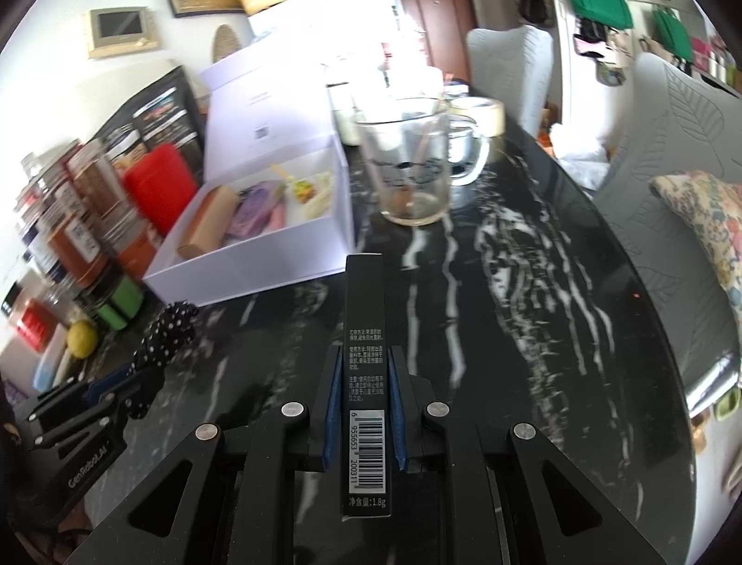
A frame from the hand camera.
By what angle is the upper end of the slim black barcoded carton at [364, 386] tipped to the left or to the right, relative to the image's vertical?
1° to the left

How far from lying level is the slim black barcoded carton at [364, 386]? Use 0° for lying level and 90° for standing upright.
7°

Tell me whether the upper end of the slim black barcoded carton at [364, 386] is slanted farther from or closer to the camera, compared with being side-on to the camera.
Farther from the camera

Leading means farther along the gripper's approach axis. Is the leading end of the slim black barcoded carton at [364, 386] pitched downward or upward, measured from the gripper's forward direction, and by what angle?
39° upward

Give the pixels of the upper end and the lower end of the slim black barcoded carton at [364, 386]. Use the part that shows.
[361, 253] and [368, 516]

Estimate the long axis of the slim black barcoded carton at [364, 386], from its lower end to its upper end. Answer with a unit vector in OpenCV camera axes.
x=-0.04, y=-0.82, z=0.58

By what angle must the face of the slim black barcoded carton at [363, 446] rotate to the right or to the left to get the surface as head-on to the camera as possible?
Turn it 1° to the right

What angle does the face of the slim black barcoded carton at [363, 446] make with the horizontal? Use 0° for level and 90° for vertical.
14°

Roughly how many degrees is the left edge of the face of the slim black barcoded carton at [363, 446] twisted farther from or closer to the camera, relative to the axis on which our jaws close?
1° farther from the camera

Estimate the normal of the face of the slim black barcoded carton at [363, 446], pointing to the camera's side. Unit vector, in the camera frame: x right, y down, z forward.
x=0.00, y=-0.60, z=-0.80

